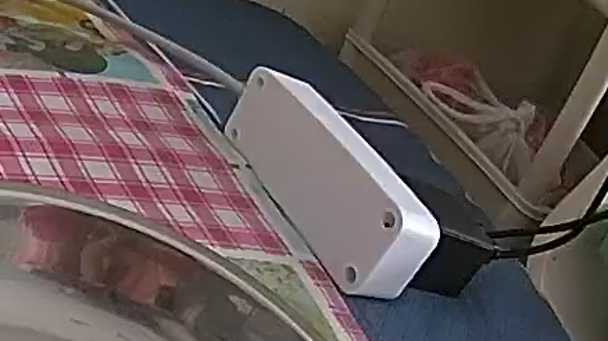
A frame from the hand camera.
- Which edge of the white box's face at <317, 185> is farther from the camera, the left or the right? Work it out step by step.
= Normal (right, down, forward): x=-0.67, y=-0.16, z=-0.72
Result: Left.
